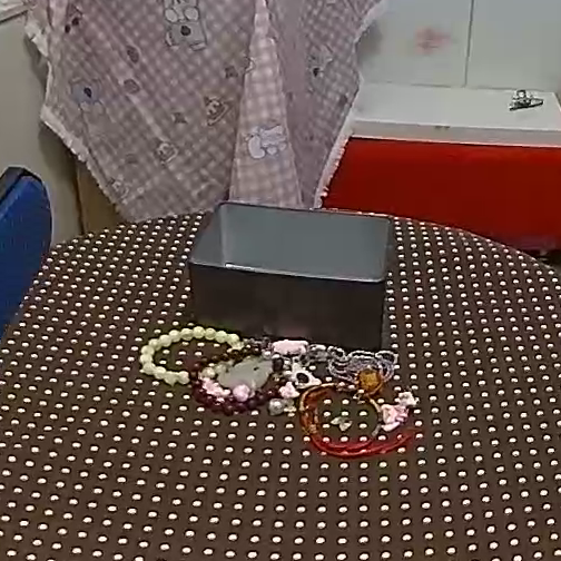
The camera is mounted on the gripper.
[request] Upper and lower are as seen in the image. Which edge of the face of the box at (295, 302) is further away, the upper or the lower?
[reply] the lower edge
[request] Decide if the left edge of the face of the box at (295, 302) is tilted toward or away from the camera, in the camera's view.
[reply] away from the camera
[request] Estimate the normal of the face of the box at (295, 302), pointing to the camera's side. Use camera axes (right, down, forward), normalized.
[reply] x=-0.19, y=0.56, z=-0.81
